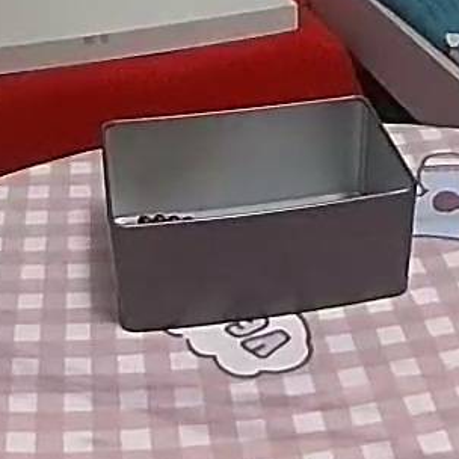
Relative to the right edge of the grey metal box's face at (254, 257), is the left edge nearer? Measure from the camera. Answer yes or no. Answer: Yes.
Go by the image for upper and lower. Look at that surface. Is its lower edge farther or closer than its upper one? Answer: Farther.
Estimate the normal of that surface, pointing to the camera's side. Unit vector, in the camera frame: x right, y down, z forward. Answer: (0.16, 0.61, -0.78)
